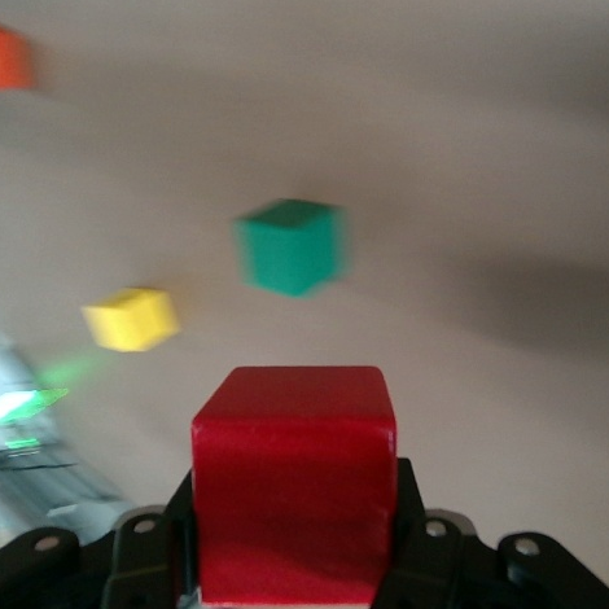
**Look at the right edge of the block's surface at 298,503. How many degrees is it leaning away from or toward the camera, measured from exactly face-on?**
7° toward

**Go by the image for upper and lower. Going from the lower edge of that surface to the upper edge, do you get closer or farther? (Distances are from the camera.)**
closer

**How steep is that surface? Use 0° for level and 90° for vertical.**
41°

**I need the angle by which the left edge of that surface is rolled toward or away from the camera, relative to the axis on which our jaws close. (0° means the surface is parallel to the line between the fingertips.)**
2° away

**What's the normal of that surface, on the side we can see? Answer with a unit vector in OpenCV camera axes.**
(-0.10, 0.10, -0.99)

